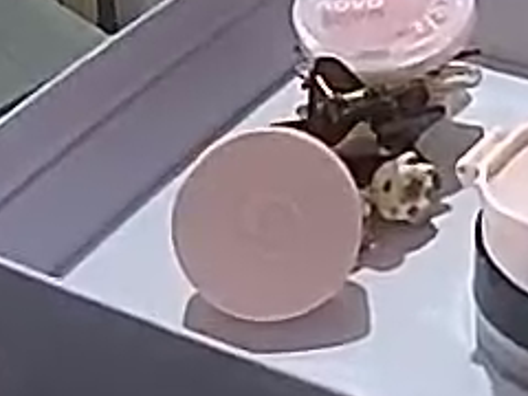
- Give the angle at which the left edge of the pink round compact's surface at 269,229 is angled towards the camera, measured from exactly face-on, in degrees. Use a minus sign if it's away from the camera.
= -7
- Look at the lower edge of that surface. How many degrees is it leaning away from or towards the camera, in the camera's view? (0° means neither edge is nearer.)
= 6° away
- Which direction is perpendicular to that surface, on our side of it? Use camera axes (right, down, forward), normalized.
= [-0.12, 0.08, -0.99]
